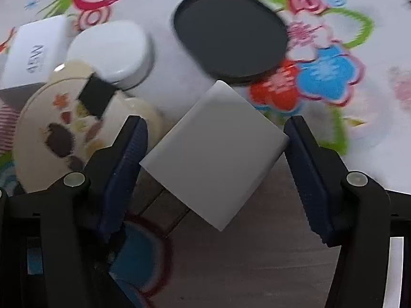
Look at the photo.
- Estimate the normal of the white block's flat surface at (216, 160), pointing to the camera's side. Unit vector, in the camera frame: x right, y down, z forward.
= (0.12, -0.08, -0.99)
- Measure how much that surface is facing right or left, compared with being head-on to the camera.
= right by 9°
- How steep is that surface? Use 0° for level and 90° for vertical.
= 21°
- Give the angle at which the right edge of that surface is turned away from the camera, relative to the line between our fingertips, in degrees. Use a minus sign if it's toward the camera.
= 9
